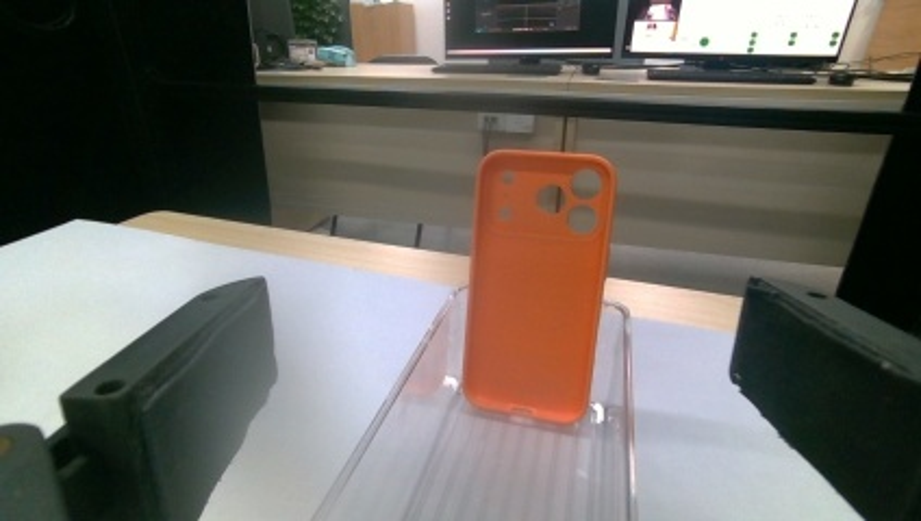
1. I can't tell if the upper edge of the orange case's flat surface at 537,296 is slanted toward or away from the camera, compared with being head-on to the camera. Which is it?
Toward
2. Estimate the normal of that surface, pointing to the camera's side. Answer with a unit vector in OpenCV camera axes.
x=-0.26, y=0.15, z=-0.96
